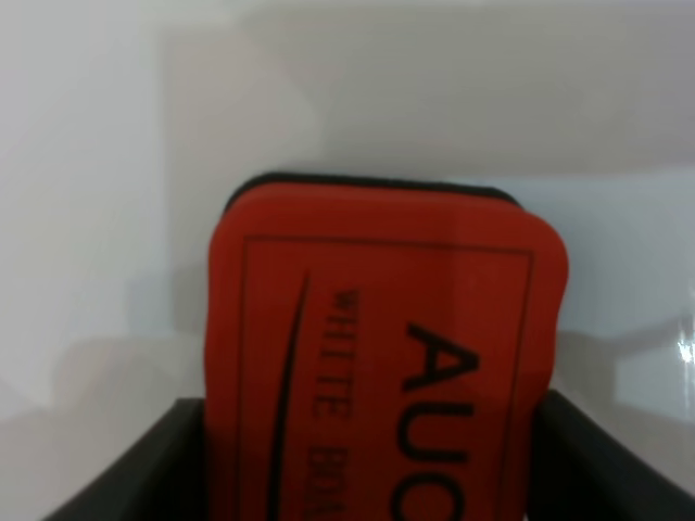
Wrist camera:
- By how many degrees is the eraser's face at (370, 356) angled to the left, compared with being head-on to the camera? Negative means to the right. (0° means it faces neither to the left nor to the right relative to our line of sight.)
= -5
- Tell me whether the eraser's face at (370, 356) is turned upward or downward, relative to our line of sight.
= down
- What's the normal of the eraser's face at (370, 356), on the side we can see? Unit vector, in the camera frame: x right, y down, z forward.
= (0.05, 0.18, -0.98)
